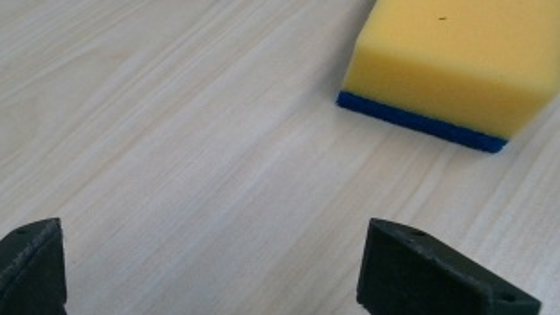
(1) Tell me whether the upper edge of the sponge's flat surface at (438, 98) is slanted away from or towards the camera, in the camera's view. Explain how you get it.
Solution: Normal (right, down, forward): (-0.36, 0.71, -0.61)
Result: towards the camera
